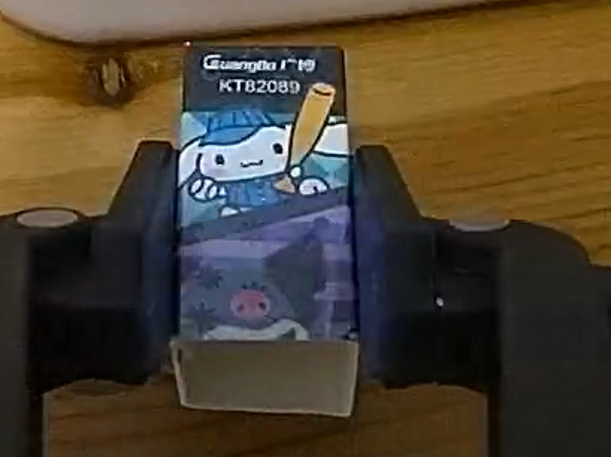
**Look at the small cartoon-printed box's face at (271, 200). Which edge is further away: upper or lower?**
upper

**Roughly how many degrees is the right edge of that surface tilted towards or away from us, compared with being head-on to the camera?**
3° towards

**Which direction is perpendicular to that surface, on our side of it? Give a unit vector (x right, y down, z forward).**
(-0.01, -0.51, -0.86)

